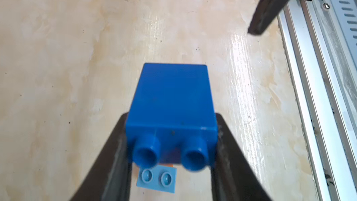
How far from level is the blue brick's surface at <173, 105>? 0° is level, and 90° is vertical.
42°
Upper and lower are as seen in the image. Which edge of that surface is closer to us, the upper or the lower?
lower
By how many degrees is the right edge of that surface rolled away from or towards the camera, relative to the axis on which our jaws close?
1° away
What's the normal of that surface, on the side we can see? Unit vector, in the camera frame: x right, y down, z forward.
x=0.03, y=-0.77, z=-0.63
